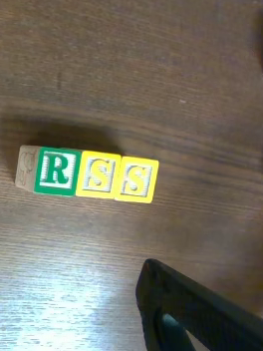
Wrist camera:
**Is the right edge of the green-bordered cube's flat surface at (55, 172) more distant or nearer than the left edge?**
more distant

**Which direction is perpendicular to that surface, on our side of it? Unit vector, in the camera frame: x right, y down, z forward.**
(0.64, 0.13, -0.76)

